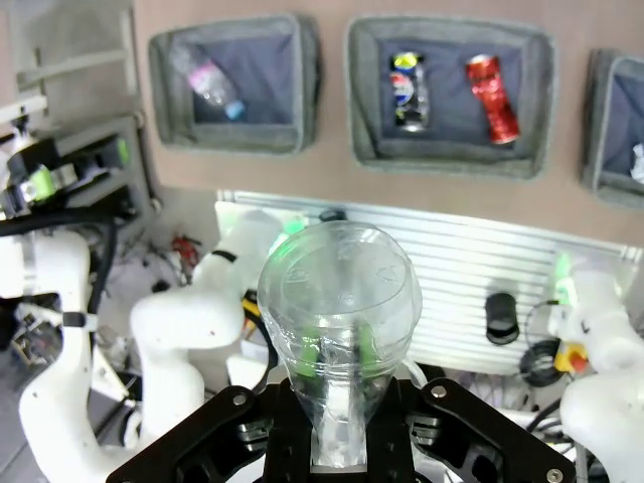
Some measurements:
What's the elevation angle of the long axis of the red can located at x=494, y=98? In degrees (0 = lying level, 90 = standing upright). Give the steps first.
Ends: upper x=474, y=56; lower x=512, y=141
Axis, lower to upper (right, down, forward): (-0.48, -0.84, -0.27)
Up: (-0.31, 0.52, -0.80)
Result: 4 degrees

